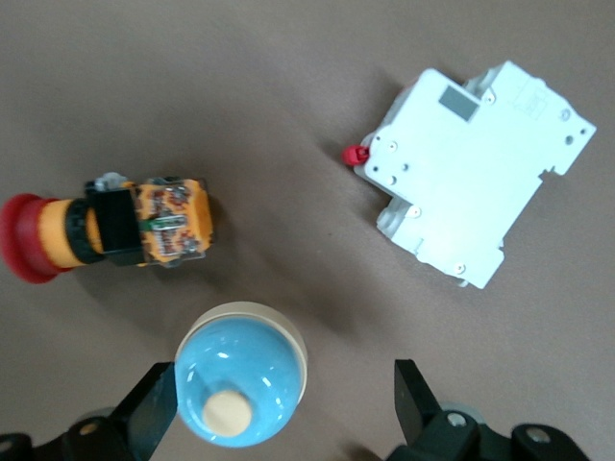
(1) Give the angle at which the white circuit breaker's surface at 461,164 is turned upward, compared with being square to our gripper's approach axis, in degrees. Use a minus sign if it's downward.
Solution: -3
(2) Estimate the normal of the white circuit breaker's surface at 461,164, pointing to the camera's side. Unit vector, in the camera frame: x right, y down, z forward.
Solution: [-0.01, 0.17, -0.99]
